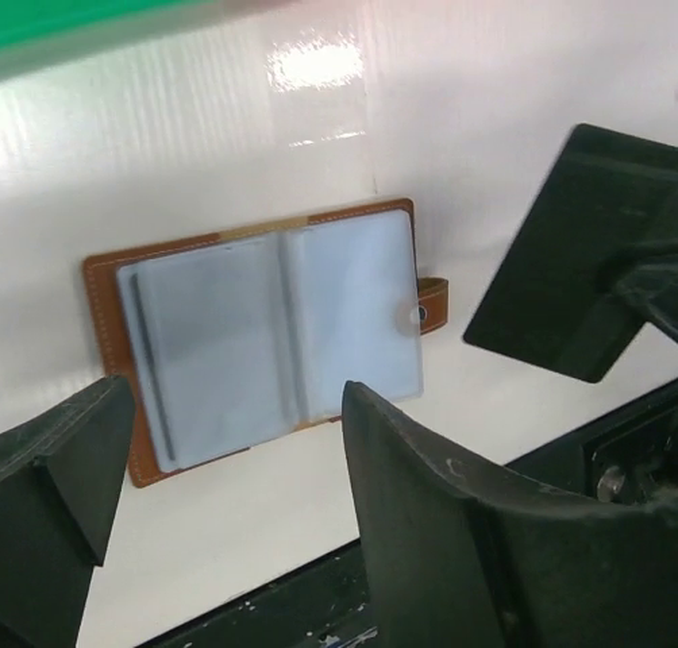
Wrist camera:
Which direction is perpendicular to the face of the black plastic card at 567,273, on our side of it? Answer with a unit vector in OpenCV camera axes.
(-0.17, 0.45, -0.88)
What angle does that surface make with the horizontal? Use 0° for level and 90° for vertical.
44 deg
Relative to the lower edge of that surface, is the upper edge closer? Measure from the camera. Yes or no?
yes
